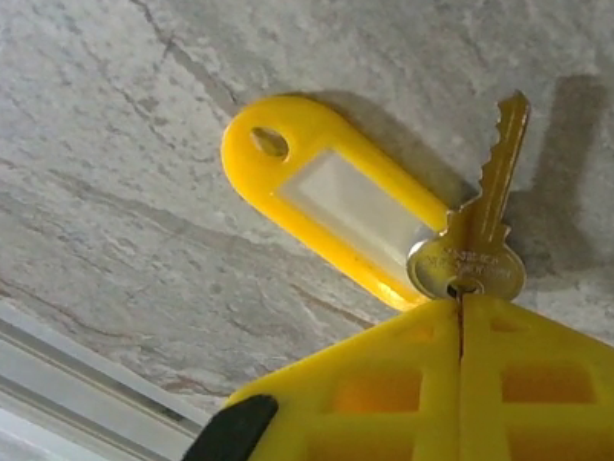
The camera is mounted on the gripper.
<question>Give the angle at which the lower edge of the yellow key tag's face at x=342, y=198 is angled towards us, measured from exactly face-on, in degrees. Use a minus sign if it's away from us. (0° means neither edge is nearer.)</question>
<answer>-43</answer>
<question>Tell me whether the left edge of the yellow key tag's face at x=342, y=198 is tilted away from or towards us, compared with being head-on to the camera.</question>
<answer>Away</answer>
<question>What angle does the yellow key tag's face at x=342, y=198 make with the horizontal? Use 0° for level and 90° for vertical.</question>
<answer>5 deg</answer>
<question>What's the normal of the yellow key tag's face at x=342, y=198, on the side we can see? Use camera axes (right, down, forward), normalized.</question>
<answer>[-0.26, 0.70, -0.66]</answer>
